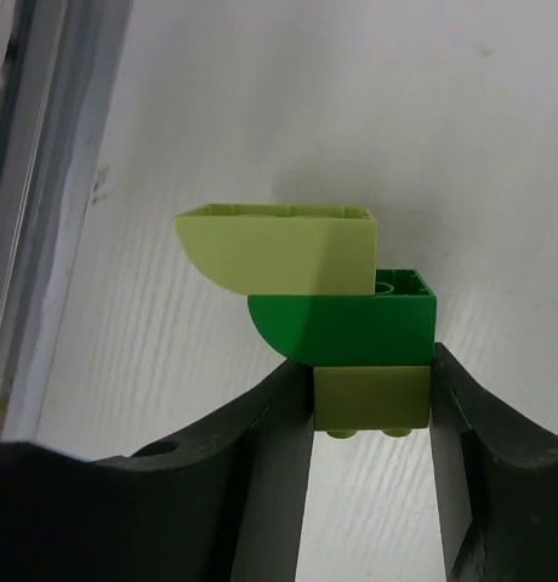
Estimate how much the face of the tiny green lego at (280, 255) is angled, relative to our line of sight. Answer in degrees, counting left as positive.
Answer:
8
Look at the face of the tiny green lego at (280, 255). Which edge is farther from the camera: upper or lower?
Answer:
the lower edge
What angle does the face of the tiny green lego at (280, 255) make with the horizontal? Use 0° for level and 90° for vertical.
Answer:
9 degrees
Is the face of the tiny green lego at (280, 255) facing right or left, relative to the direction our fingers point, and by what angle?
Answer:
6 degrees right
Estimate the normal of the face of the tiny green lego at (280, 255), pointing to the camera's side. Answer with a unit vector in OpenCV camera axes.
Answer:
(-0.14, 0.30, -0.94)
